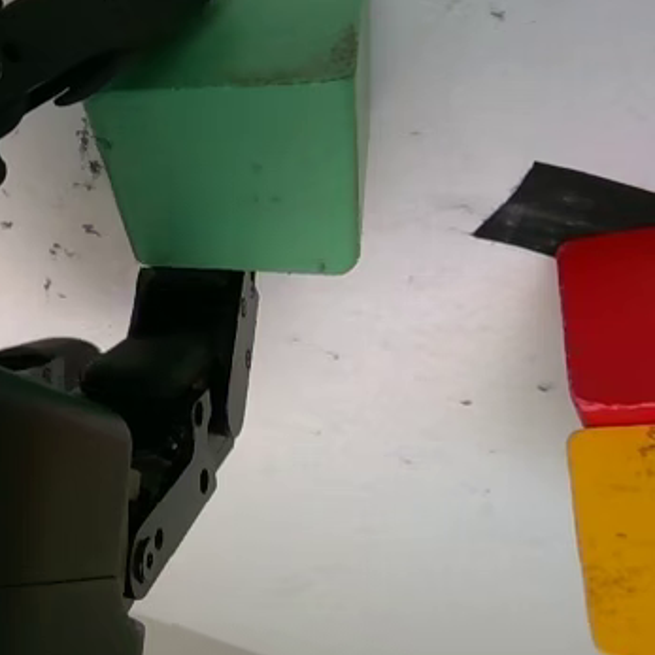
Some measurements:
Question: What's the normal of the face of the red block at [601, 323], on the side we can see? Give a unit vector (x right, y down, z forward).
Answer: (-0.37, -0.55, -0.75)

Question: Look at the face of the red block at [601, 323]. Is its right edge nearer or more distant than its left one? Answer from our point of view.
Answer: Nearer.

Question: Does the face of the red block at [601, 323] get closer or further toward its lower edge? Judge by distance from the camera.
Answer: Closer.

